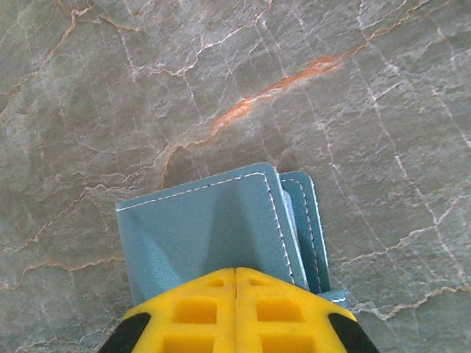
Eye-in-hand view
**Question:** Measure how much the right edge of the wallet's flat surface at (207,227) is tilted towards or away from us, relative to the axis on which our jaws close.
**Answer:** Towards by 23°.

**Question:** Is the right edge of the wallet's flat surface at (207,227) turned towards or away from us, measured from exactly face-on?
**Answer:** Towards.

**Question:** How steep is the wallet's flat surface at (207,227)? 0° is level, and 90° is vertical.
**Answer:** 2°.

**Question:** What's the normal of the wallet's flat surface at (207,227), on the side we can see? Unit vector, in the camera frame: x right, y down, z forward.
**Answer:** [-0.40, 0.04, -0.92]

